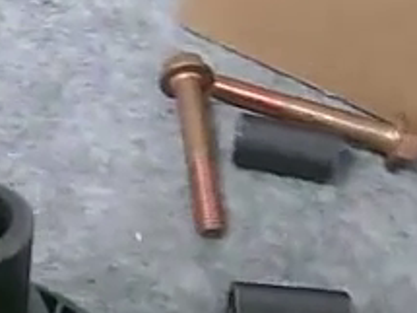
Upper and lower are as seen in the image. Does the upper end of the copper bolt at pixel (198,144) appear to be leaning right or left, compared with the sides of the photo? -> Left.
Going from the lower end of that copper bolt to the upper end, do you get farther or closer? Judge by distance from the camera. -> Farther.
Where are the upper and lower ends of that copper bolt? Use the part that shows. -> (182,52) and (214,236)
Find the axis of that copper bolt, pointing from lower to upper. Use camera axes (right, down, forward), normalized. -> (-0.14, -0.82, 0.55)
